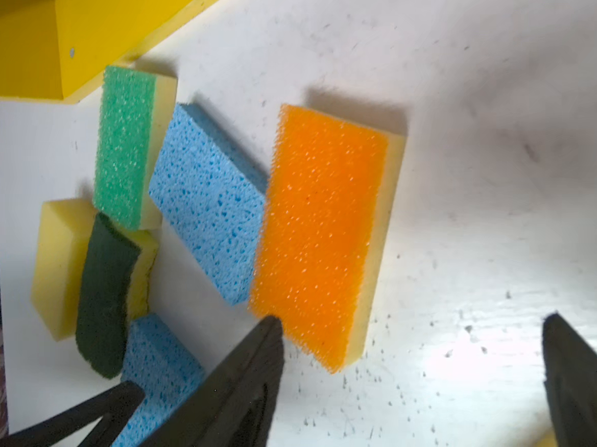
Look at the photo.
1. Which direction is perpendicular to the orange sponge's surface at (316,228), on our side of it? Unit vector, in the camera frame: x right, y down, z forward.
(-0.72, 0.17, -0.67)
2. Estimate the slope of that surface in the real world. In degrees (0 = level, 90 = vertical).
0°
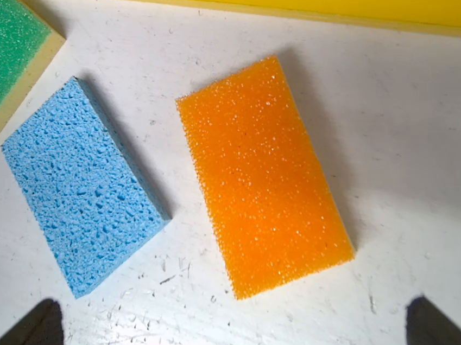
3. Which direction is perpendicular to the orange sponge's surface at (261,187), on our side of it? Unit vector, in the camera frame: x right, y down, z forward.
(-0.28, -0.04, -0.96)
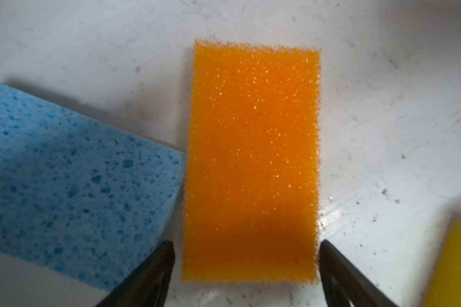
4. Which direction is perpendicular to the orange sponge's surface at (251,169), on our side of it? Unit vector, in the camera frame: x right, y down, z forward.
(-0.02, -0.05, -1.00)
